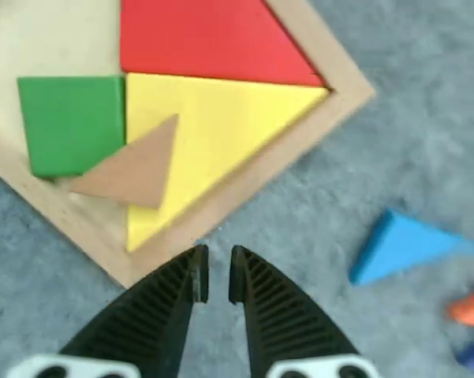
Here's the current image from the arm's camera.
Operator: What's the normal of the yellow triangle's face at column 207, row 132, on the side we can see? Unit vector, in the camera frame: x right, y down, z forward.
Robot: [0.02, 0.29, -0.96]
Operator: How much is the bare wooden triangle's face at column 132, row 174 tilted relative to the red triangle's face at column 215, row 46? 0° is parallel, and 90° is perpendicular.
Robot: 6 deg
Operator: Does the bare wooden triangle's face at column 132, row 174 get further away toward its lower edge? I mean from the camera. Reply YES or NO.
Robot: YES
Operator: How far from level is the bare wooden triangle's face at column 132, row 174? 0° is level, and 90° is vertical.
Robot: 7 deg
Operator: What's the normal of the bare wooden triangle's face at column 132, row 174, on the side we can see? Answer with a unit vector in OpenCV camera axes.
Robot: [0.12, 0.23, -0.97]
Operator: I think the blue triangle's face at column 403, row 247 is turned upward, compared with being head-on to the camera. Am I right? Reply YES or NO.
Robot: NO
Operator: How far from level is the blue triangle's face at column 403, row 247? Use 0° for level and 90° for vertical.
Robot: 2 deg
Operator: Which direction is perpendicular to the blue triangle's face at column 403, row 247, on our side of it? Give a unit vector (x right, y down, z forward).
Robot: [0.00, 0.29, -0.96]
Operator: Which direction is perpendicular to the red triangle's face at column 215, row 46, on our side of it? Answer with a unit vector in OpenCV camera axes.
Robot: [0.01, 0.26, -0.97]
